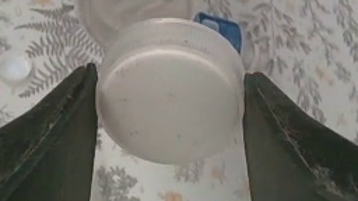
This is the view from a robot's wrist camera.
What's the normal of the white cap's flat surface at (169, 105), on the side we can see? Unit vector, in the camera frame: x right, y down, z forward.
[-0.02, 0.55, -0.84]

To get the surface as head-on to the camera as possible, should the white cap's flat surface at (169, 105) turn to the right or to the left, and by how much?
turn it 2° to the right

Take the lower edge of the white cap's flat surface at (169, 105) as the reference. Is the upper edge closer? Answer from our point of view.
yes

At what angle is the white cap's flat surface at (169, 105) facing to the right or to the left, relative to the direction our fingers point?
1° to the left

